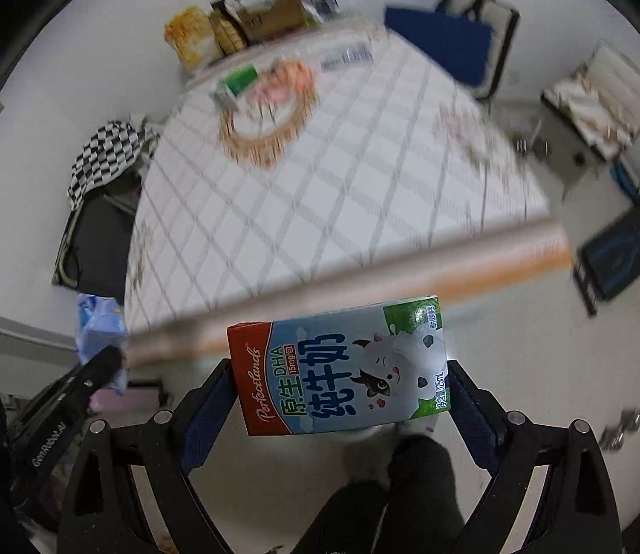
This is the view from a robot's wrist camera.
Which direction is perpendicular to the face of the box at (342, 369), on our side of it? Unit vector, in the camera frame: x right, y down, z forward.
(-0.13, -0.13, -0.98)

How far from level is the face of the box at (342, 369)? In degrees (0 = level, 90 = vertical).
14 degrees

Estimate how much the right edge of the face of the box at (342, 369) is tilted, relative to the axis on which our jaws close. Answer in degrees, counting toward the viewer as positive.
4

